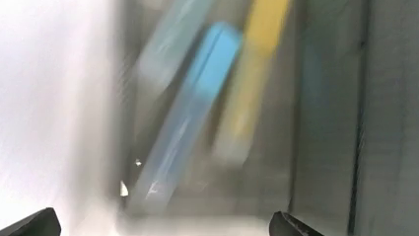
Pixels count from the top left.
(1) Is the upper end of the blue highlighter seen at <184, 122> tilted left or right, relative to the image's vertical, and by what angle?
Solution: 24 degrees right
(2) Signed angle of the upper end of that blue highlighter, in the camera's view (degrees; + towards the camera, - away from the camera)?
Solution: 7
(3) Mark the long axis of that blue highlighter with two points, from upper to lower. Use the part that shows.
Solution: <227, 24> and <144, 214>
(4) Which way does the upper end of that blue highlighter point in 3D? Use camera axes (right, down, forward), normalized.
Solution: [0.41, -0.91, -0.08]
